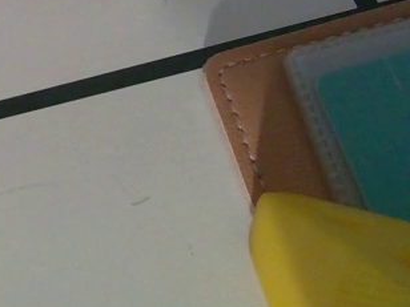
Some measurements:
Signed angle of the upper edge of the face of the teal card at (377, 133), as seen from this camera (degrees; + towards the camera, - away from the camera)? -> -9
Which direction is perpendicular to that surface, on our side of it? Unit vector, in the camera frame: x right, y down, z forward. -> x=0.06, y=-0.09, z=-0.99
